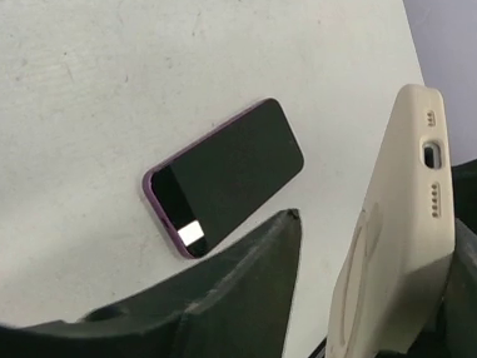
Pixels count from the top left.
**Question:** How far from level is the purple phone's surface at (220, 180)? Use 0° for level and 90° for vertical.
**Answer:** 1 degree

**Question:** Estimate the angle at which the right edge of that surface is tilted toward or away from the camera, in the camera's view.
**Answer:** away by 40 degrees

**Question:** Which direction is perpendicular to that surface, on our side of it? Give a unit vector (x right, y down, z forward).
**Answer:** [0.66, -0.09, -0.74]

